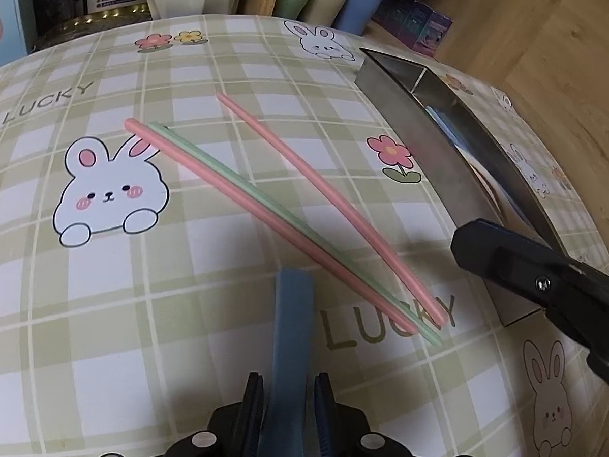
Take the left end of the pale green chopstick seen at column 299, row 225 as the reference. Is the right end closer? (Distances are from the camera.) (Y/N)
Y
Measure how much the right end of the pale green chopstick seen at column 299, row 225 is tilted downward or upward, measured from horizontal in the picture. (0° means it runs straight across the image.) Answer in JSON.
{"direction": "down", "degrees": 37}
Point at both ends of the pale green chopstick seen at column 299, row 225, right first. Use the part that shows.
column 442, row 343 and column 148, row 122
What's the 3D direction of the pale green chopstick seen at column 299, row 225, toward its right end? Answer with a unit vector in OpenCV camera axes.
(0.78, 0.60, -0.16)
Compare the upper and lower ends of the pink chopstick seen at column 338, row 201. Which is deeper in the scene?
Upper
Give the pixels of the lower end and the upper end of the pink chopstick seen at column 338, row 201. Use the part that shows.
column 445, row 324 and column 217, row 93
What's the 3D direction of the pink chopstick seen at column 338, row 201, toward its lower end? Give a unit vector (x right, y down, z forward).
(0.65, 0.71, -0.28)
